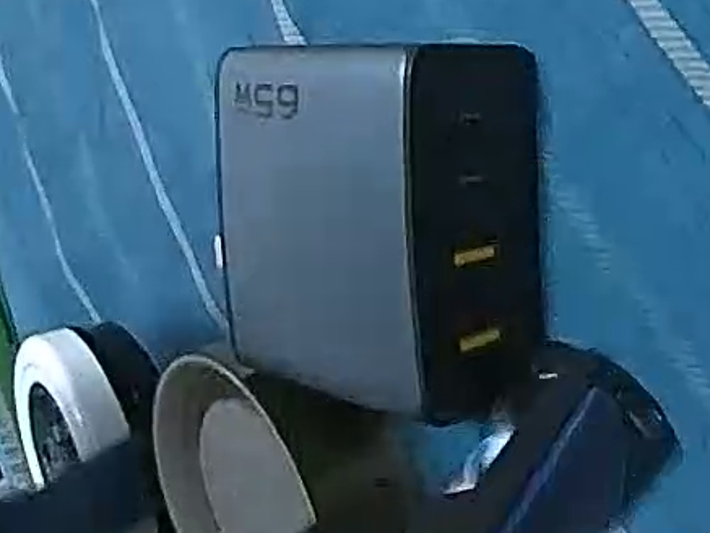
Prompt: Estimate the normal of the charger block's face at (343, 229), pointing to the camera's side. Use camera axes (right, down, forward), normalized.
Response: [-0.73, 0.15, -0.67]

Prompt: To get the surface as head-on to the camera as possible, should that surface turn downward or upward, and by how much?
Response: turn it 10 degrees upward

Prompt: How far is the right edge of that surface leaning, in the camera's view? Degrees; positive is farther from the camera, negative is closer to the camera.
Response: -48

